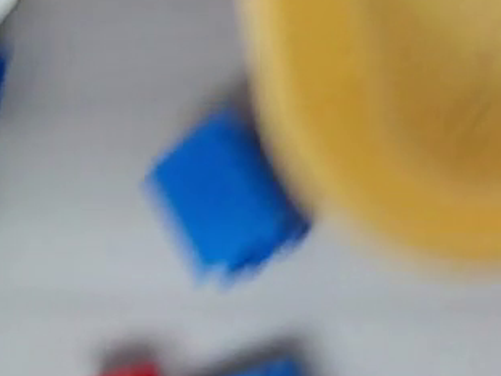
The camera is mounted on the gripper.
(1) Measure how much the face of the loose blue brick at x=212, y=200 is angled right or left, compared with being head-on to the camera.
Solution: Left by 26°.
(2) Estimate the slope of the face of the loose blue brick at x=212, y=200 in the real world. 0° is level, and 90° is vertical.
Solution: 2°.
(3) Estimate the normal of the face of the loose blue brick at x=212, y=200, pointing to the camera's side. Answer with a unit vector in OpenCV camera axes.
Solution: (-0.39, -0.04, -0.92)
